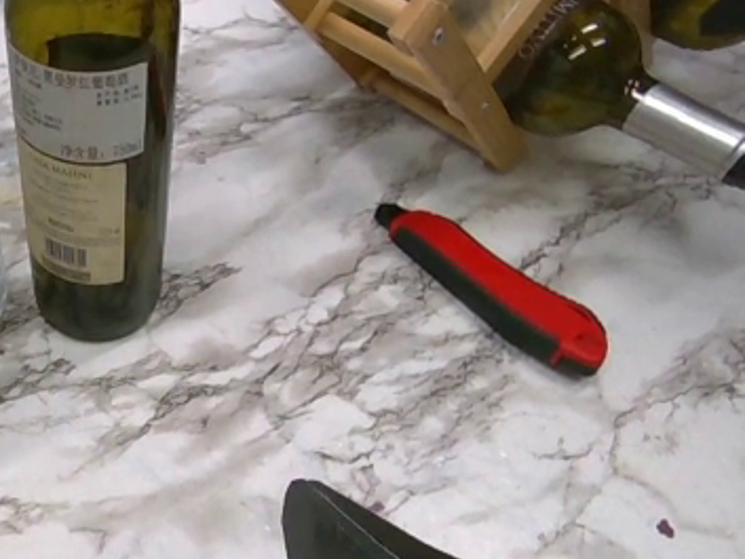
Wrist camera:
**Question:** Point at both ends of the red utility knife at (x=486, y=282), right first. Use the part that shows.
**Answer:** (x=600, y=366) and (x=381, y=204)

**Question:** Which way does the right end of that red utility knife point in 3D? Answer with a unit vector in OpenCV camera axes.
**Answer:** x=0.69, y=0.59, z=-0.41

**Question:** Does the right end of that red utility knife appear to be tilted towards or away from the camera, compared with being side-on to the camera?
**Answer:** Towards.

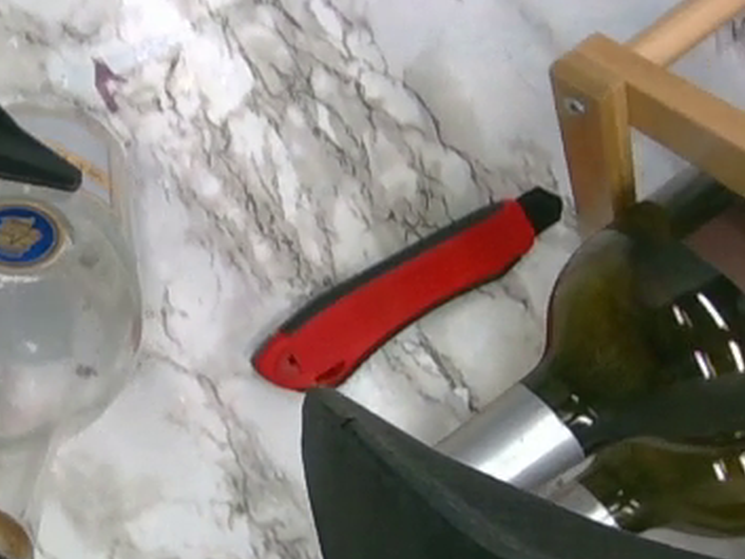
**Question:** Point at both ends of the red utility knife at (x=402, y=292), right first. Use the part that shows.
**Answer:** (x=557, y=196) and (x=261, y=378)

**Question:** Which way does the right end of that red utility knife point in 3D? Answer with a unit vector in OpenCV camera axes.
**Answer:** x=0.83, y=-0.53, z=0.18

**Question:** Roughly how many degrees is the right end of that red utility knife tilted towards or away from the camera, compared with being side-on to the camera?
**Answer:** 12° away.

